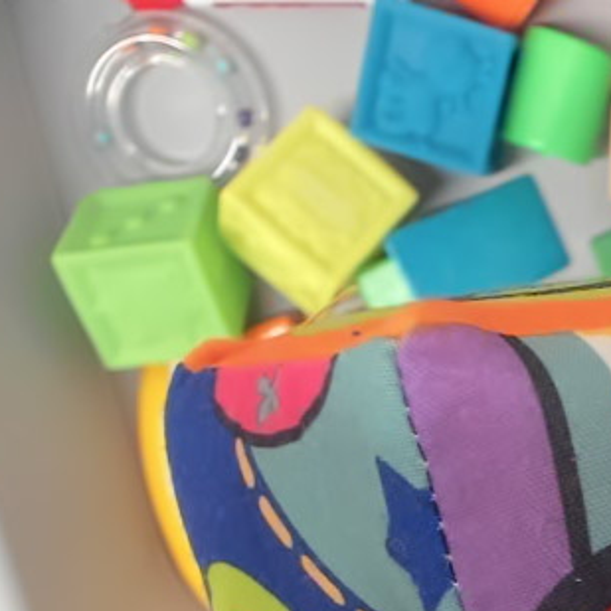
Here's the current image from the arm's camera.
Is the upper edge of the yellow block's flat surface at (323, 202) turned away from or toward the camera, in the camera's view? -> Away from the camera.
